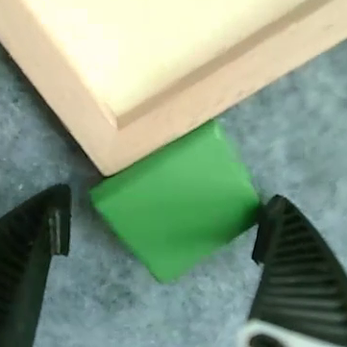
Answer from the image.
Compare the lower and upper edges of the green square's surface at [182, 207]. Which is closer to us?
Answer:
the upper edge
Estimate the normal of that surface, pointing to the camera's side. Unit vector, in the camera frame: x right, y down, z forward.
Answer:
x=0.21, y=0.48, z=-0.85
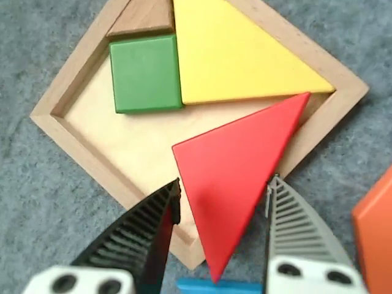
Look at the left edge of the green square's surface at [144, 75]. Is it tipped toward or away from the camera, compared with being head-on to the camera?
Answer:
away from the camera
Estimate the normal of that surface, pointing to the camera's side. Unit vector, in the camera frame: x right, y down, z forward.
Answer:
x=-0.22, y=0.07, z=-0.97
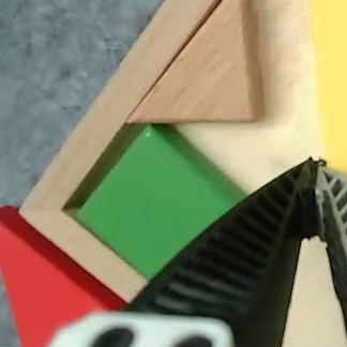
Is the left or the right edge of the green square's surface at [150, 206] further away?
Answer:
the left edge
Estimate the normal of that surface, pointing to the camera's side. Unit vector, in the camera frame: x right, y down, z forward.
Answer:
x=-0.45, y=0.33, z=-0.83
